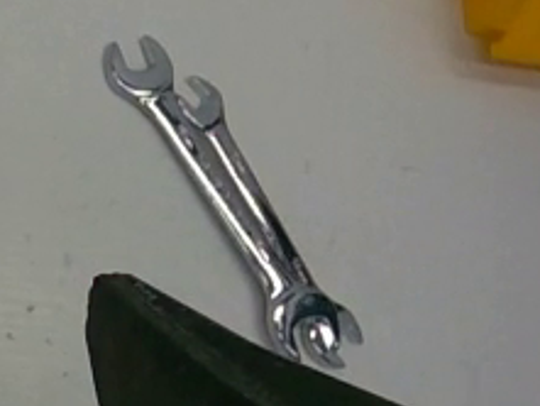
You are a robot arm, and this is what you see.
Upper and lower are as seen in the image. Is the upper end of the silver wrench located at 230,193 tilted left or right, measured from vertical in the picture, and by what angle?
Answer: Left by 33°.
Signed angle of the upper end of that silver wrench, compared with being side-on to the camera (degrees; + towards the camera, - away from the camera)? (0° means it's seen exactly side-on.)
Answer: 5
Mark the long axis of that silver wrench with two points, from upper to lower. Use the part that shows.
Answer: 127,33 and 341,366
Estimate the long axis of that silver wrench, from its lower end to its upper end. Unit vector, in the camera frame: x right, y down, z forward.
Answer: (-0.51, -0.86, -0.10)
